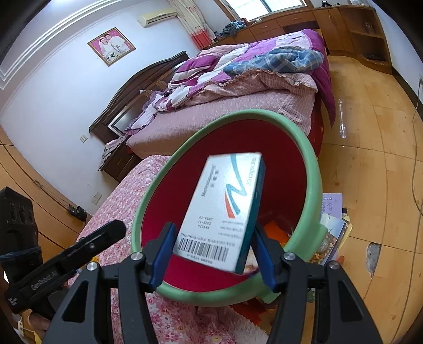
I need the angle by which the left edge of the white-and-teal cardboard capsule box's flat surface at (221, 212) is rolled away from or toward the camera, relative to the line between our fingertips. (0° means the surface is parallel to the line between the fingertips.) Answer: 26° away from the camera
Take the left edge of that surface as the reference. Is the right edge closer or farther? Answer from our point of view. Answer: closer
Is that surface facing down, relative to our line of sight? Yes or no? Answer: no
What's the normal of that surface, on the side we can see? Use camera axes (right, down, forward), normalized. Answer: [-0.44, -0.55, -0.71]
